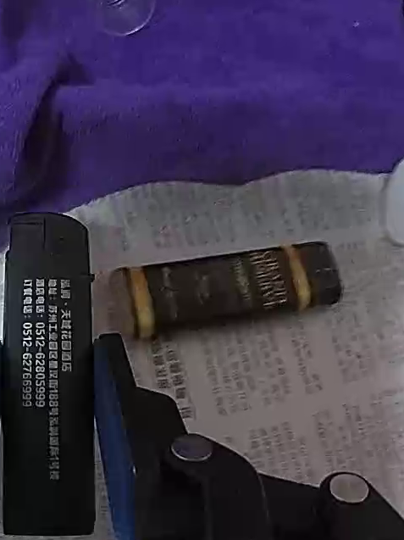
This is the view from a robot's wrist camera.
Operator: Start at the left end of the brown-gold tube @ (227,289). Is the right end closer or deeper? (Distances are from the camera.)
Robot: Deeper
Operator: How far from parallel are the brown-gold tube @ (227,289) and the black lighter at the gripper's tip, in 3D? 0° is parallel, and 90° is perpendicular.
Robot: 81°
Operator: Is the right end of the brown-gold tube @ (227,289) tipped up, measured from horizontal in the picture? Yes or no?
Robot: Yes
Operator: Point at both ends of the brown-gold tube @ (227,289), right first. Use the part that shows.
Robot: (339,267) and (115,309)
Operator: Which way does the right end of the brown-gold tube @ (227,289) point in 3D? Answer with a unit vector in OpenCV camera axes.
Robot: x=0.91, y=-0.14, z=0.39
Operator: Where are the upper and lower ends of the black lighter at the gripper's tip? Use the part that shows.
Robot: (47,214) and (46,536)
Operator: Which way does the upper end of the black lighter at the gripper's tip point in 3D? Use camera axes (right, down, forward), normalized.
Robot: x=-0.12, y=-0.93, z=0.35
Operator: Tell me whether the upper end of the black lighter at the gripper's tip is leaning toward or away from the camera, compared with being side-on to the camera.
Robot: Away
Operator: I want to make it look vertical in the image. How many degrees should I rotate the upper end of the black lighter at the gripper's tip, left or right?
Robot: 0°
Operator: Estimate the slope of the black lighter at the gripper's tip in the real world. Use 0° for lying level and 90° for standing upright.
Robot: 4°
